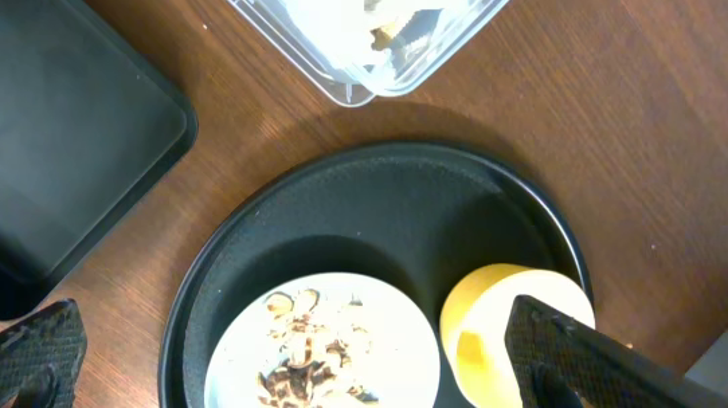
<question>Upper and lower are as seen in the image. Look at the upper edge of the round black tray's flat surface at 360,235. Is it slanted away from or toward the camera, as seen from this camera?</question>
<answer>Toward.</answer>
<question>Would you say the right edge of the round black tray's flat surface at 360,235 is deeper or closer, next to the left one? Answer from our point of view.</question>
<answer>Deeper.</answer>
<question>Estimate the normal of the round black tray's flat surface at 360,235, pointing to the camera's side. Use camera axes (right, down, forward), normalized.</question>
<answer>[0.32, 0.22, -0.92]</answer>
